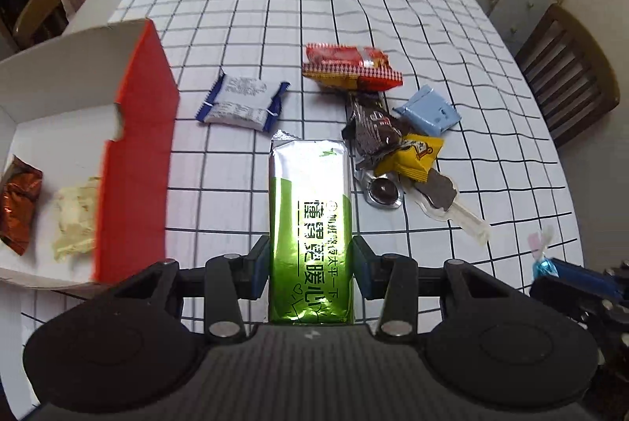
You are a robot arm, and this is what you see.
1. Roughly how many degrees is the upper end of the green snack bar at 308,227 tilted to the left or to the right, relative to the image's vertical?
1° left.
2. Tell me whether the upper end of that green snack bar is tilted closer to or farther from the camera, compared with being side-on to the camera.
Farther.
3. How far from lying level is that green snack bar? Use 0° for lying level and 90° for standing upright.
4°.
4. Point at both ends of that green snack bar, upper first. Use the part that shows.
306,130 and 311,324
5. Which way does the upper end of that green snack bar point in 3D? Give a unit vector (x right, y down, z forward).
[-0.03, -0.98, 0.21]
